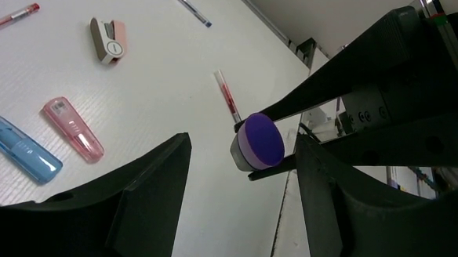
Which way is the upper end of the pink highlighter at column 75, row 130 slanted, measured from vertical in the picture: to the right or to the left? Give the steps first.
Ends: upper column 51, row 99; lower column 99, row 160
Result: Left
